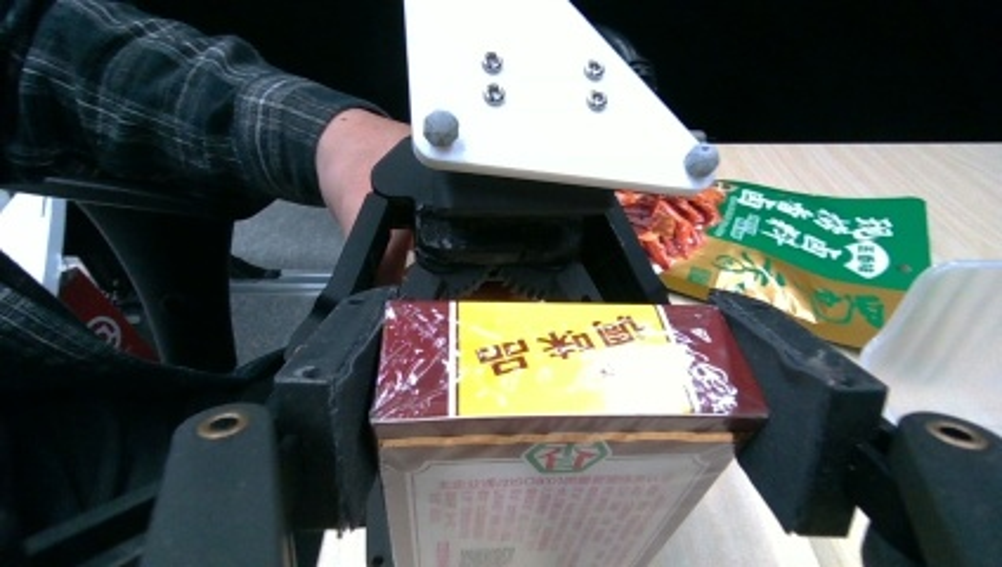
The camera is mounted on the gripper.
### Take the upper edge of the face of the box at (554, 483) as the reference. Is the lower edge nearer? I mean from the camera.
no

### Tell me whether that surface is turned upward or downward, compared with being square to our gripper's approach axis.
down

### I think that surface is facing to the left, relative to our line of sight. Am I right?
no

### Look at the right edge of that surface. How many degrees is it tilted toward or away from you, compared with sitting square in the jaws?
away by 5°

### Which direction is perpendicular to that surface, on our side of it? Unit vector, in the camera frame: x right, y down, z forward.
x=0.09, y=0.66, z=-0.75

